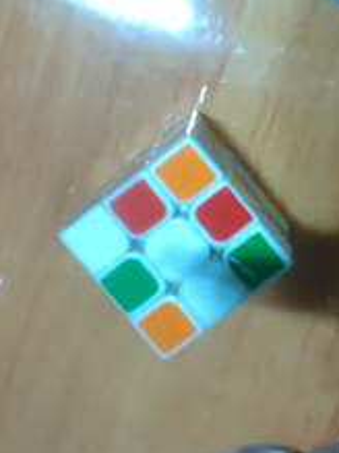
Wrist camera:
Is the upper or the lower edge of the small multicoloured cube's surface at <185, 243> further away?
lower
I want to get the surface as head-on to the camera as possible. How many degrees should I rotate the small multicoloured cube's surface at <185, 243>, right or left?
turn it 4° right
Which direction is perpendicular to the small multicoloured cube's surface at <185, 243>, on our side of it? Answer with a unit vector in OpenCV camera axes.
[-0.08, 0.24, -0.97]
